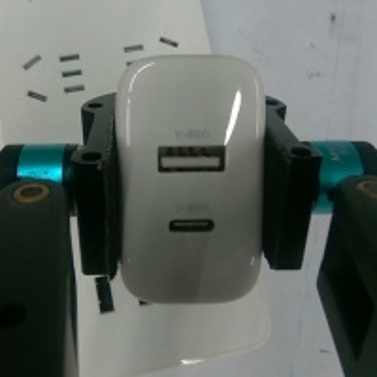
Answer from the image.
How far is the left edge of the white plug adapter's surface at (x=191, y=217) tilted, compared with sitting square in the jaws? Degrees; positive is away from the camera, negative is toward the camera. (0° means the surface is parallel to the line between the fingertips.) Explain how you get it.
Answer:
Normal (right, down, forward): [0.08, 0.24, -0.97]
Line between the fingertips: [0.99, 0.00, 0.11]
Result: 2
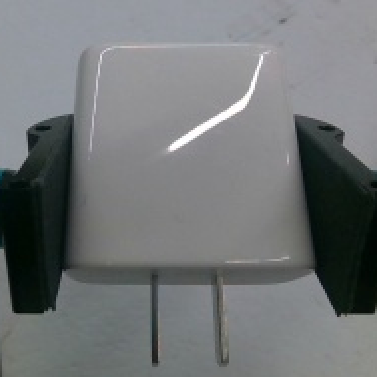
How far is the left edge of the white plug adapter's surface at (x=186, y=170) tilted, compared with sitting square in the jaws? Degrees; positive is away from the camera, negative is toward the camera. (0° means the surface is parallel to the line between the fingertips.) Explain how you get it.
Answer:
Normal (right, down, forward): [0.13, -0.36, -0.93]
Line between the fingertips: [0.99, -0.01, 0.11]
Result: -2
